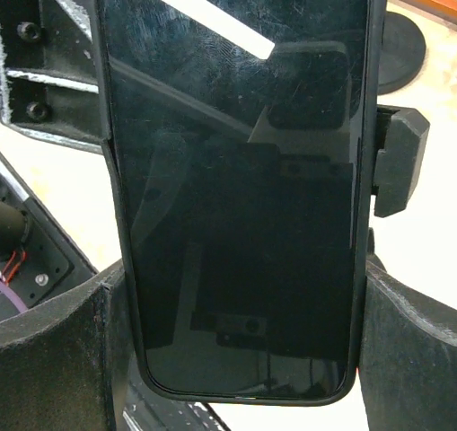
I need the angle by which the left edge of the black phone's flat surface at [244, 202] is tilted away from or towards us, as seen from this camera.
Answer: Away by 5°
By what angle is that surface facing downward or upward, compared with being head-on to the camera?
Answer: Down by 16°
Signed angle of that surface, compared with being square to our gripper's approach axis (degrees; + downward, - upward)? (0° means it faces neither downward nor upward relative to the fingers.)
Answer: -33
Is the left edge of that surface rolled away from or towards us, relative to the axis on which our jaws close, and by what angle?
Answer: Away by 4°
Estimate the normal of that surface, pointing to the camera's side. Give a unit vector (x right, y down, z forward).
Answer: (-0.12, 0.31, -0.95)
